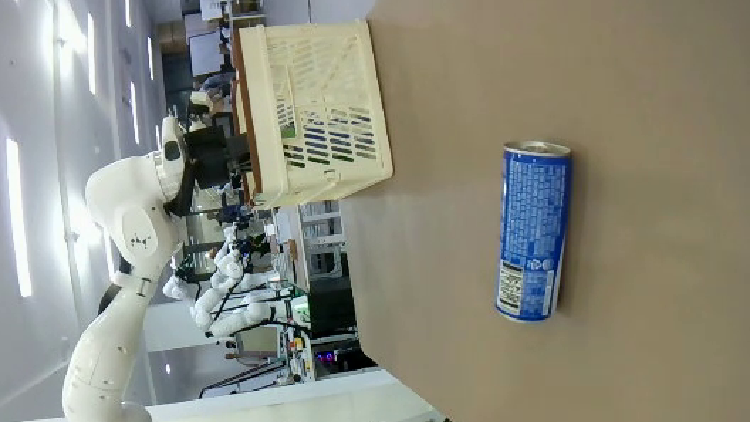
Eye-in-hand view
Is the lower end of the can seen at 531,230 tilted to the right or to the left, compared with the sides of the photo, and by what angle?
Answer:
6° left.
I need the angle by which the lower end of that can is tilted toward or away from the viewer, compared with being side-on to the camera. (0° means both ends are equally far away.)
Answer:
18° away.
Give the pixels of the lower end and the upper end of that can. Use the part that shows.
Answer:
520,320 and 538,141
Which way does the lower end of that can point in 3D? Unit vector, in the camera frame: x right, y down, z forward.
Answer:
(0.01, 0.96, 0.27)
